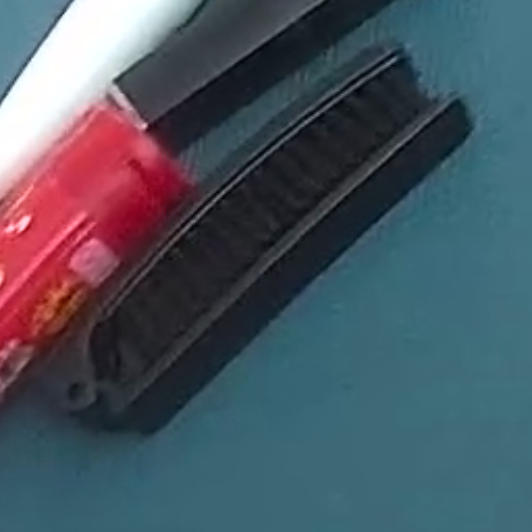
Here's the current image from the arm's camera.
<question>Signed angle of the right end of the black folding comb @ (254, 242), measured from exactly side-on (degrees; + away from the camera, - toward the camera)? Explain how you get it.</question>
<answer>Ends: right (433, 70); left (78, 417)
Axis, left to right (right, down, forward): [0.71, -0.70, 0.06]
Result: 4</answer>
